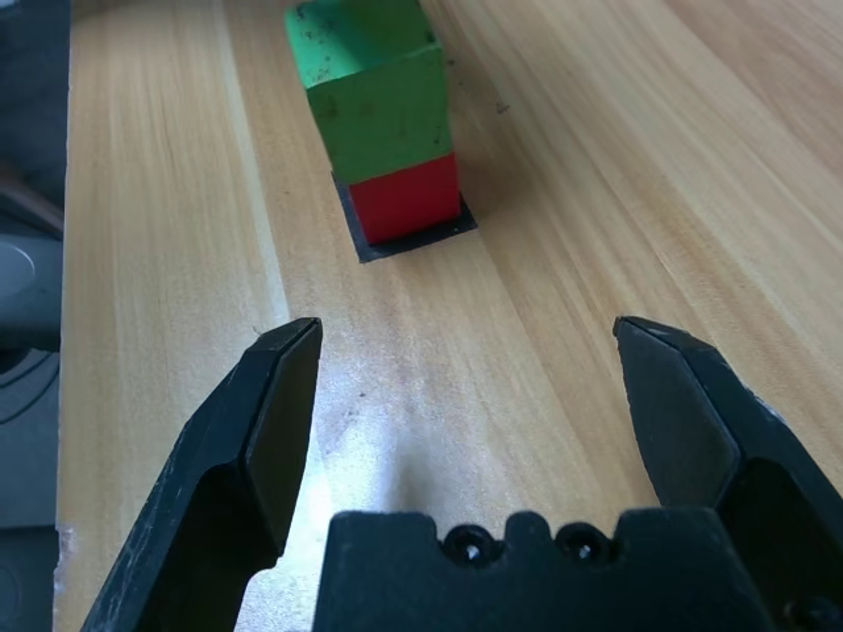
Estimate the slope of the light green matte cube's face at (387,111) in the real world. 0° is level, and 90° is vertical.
90°

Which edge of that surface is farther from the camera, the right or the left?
right

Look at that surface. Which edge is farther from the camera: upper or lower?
lower

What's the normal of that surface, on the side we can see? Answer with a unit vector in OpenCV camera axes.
x=0.28, y=0.84, z=-0.46

